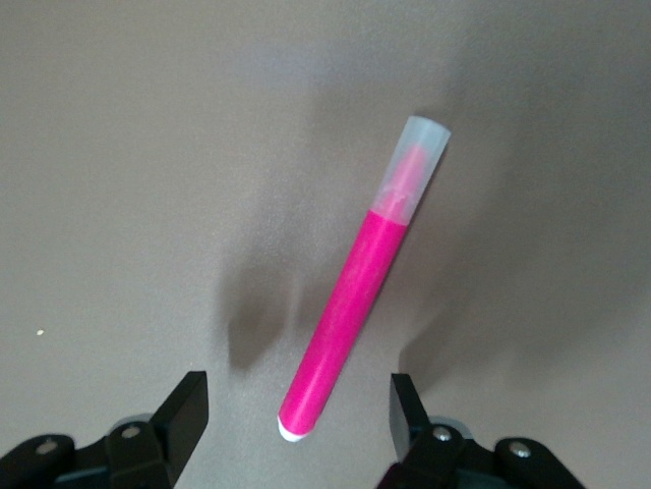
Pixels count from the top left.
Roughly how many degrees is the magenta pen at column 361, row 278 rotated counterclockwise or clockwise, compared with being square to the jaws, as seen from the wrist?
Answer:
24° CW
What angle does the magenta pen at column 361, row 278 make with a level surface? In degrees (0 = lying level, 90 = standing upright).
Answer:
2°
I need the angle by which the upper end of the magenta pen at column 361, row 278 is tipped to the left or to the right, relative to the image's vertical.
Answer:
24° right
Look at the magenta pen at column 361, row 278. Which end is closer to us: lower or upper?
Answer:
upper
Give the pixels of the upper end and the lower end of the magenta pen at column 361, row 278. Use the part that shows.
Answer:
column 431, row 120 and column 287, row 440
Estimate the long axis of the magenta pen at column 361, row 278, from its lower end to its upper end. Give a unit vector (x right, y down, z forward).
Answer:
x=0.39, y=-0.91, z=-0.17
